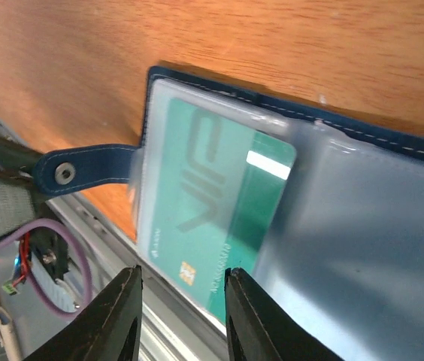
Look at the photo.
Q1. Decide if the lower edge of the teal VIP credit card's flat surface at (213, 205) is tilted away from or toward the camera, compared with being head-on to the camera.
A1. away from the camera

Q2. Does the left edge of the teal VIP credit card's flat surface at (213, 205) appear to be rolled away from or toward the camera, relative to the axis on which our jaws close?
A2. away from the camera

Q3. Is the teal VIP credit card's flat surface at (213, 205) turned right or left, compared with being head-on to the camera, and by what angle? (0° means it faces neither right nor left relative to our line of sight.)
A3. 41 deg left

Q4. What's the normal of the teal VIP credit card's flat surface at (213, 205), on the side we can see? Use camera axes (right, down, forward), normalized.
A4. (-0.63, 0.22, -0.75)

